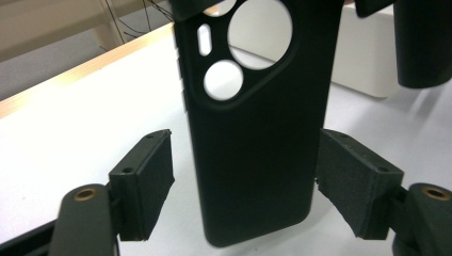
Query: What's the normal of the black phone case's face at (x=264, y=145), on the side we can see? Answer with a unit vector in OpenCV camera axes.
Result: x=0.27, y=0.39, z=-0.88
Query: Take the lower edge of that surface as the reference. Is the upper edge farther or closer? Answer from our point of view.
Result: closer
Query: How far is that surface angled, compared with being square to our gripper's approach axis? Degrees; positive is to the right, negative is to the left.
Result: 16
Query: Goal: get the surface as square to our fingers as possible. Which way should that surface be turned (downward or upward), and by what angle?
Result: turn it upward by 7 degrees
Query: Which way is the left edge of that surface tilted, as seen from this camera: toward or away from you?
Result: toward me
